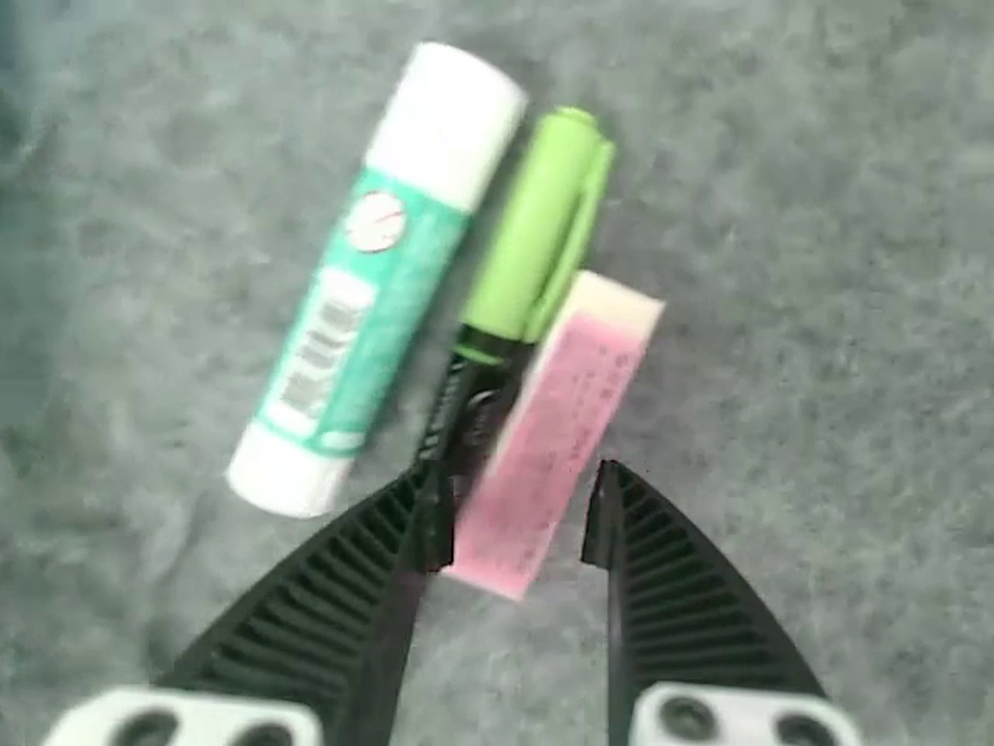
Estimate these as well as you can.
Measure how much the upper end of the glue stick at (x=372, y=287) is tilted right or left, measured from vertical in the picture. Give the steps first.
Ends: upper (x=469, y=54); lower (x=275, y=513)
Result: Right by 23°

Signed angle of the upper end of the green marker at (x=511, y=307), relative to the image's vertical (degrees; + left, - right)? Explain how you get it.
Ends: upper (x=591, y=115); lower (x=436, y=488)
Result: -23

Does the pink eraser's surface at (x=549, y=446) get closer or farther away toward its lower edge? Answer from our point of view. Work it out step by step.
Normal (right, down, forward): (-0.04, 0.13, -0.99)
Result: Farther away

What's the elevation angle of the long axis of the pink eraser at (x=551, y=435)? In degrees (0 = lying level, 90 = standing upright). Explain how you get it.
Ends: upper (x=622, y=284); lower (x=479, y=590)
Axis, lower to upper (right, down, forward): (0.41, -0.90, -0.14)
Up: (-0.02, 0.12, -0.99)
Result: 1°

